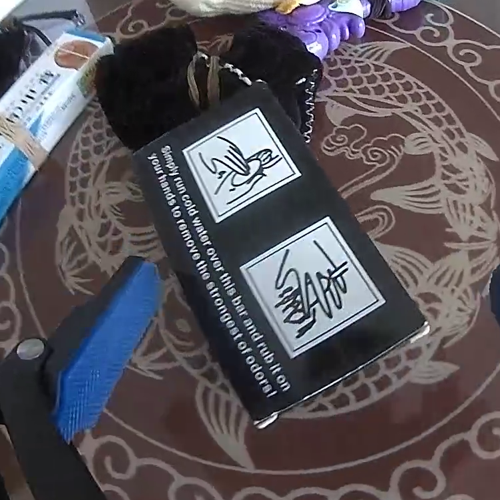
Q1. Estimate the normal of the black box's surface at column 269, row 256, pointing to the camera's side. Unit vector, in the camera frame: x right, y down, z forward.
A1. [-0.29, -0.22, -0.93]

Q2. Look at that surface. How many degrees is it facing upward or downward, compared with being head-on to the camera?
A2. 12 degrees upward.

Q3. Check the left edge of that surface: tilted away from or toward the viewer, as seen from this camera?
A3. Away from the viewer.

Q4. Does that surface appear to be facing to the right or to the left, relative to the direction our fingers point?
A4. To the left.

